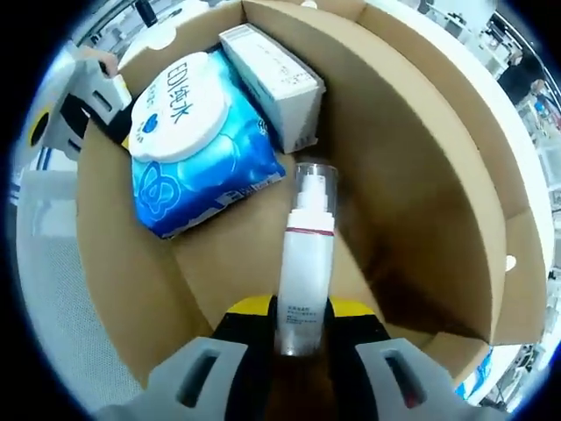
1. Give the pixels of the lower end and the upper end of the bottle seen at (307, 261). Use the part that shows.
(294, 356) and (317, 164)
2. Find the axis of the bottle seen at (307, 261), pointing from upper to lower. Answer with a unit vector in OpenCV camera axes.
(-0.13, 0.97, -0.18)
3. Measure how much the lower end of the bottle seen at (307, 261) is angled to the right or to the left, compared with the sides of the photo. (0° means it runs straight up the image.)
7 degrees left
